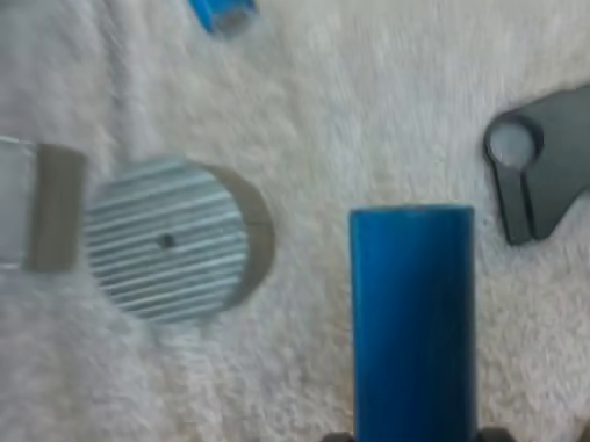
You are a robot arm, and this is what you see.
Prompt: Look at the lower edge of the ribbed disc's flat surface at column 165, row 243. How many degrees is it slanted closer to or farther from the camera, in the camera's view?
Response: 6° farther from the camera

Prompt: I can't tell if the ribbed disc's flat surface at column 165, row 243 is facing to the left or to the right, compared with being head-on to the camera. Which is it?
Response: to the left

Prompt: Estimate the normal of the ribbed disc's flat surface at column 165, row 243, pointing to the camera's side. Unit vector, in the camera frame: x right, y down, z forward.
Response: (-0.25, 0.06, -0.97)

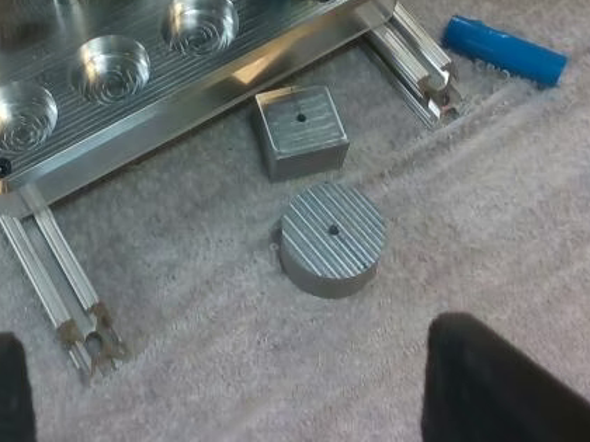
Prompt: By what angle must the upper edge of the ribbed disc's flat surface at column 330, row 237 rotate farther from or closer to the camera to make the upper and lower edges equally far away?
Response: turn it 21° closer to the camera

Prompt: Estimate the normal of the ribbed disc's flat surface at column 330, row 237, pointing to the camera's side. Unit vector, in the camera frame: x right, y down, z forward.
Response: (0.03, -0.37, -0.93)

